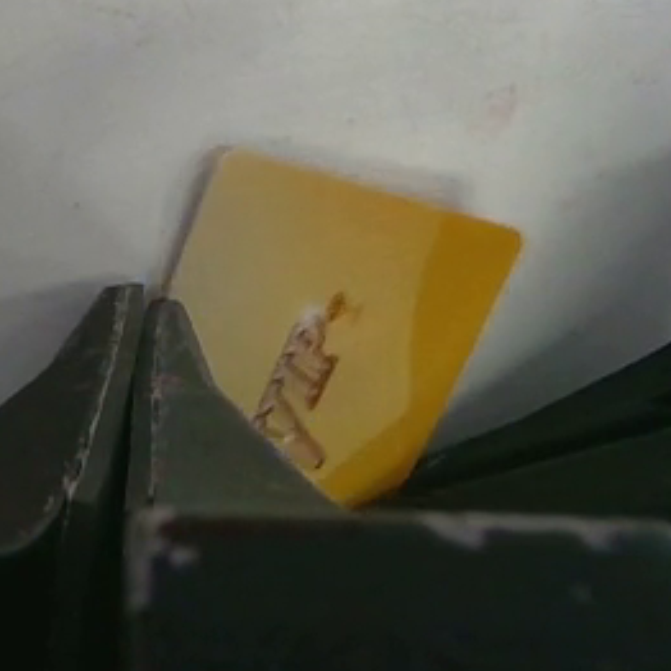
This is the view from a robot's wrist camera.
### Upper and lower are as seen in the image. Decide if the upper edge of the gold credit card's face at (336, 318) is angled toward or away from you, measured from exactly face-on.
toward me

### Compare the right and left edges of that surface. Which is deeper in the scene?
the right edge

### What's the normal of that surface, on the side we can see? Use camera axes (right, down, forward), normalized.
(0.39, 0.39, -0.84)

